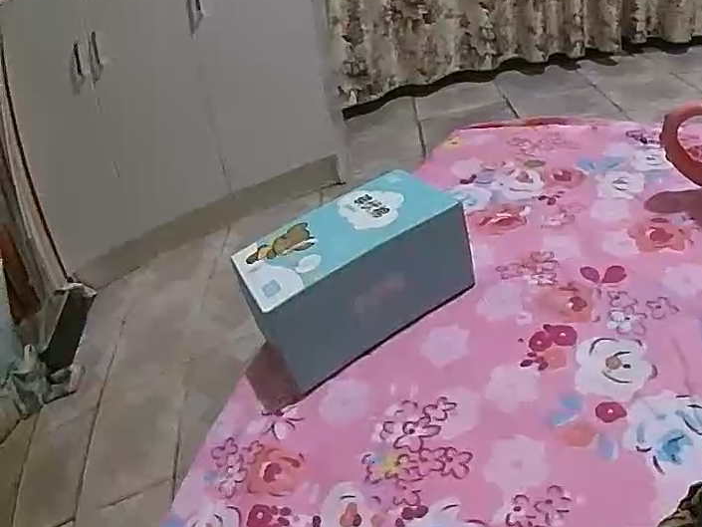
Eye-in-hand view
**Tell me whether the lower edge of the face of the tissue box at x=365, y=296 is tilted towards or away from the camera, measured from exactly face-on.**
away

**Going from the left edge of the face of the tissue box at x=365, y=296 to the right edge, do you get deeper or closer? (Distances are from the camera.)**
deeper

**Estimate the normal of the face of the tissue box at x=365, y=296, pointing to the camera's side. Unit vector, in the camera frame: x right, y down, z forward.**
x=0.35, y=0.30, z=-0.89

